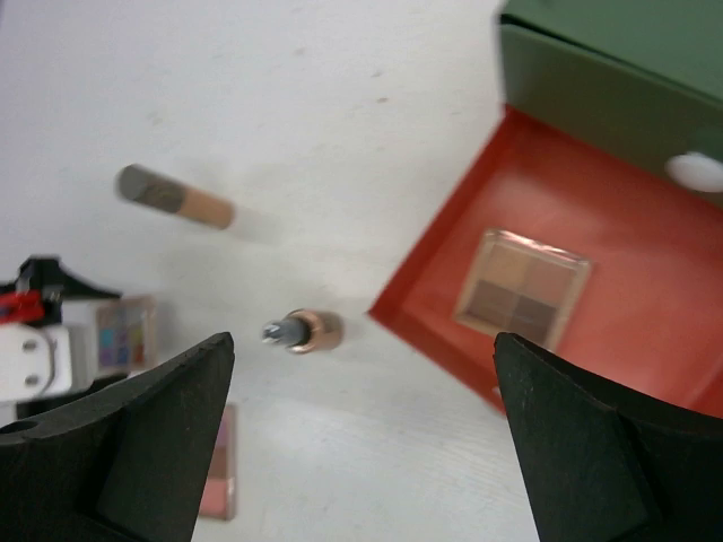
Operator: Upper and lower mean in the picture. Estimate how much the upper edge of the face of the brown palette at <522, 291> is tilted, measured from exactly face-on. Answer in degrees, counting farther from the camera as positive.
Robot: 2
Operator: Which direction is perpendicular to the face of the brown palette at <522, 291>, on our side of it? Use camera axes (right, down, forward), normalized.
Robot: x=-0.31, y=-0.08, z=-0.95
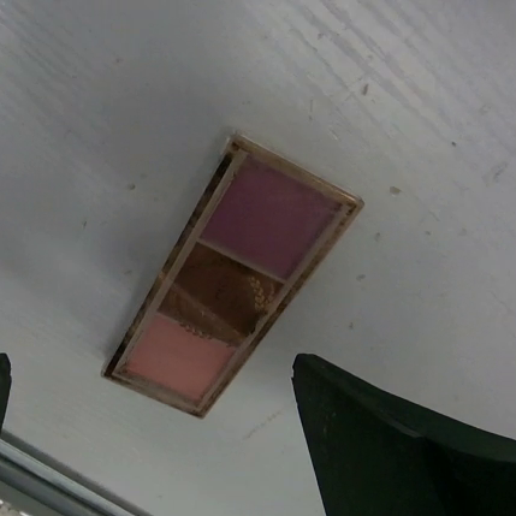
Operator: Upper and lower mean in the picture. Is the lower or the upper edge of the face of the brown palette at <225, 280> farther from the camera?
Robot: lower
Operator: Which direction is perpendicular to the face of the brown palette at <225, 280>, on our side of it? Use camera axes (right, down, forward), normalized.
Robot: x=0.10, y=0.43, z=-0.90
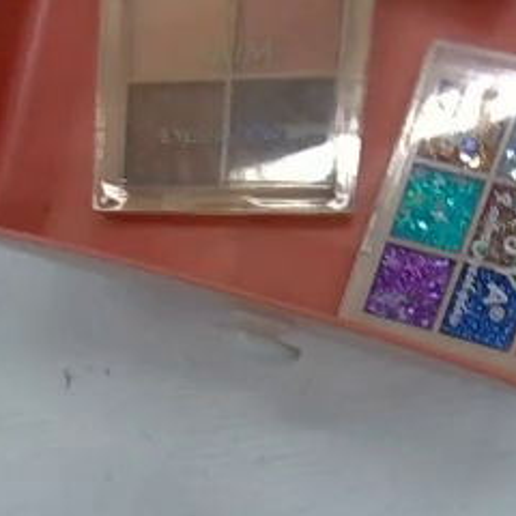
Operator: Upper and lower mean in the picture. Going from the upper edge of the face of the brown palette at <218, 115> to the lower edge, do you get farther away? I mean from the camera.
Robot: no
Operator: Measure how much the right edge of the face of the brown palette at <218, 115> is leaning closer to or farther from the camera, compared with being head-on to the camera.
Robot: closer by 7°
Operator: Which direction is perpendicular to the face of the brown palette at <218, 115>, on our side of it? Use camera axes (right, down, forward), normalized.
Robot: x=-0.07, y=-0.15, z=-0.99
